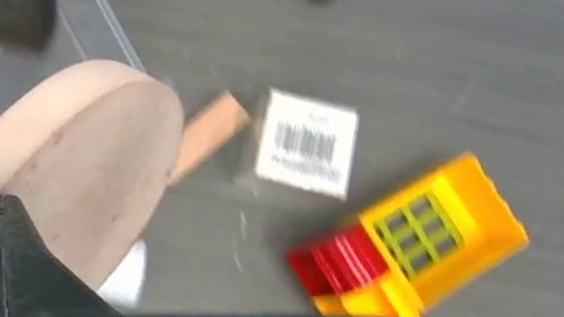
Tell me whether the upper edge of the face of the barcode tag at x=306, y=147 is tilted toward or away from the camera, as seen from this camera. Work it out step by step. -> Normal (right, down, forward): [0.35, -0.18, -0.92]
Result: away from the camera
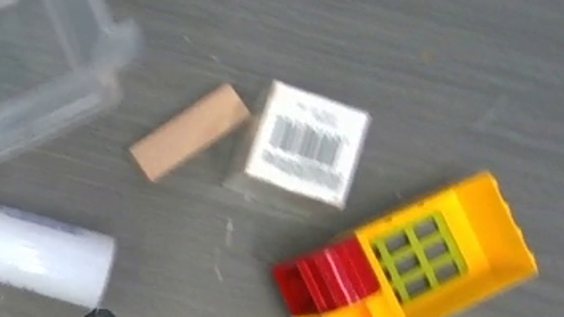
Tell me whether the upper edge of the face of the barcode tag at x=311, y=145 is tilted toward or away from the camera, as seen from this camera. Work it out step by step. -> Normal (right, down, forward): [0.33, -0.21, -0.92]
Result: away from the camera
